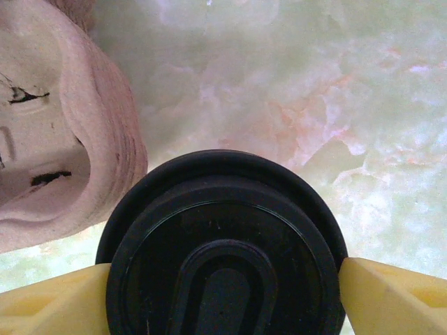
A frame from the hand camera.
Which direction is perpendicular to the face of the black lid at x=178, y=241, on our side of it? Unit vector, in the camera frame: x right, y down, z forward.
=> x=0.02, y=0.01, z=-1.00
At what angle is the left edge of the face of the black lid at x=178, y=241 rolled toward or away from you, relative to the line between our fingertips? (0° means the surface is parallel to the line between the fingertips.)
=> toward by 2 deg
